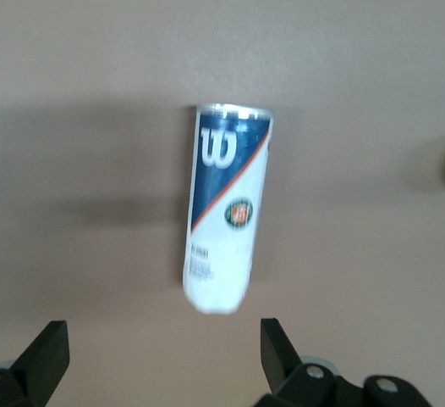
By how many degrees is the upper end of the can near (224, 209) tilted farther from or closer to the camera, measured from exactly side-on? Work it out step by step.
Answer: Ends: upper (235, 104); lower (211, 314)
Axis, lower to upper (right, down, forward): [0.11, -0.94, -0.32]
Result: Closer to the camera by 22 degrees.
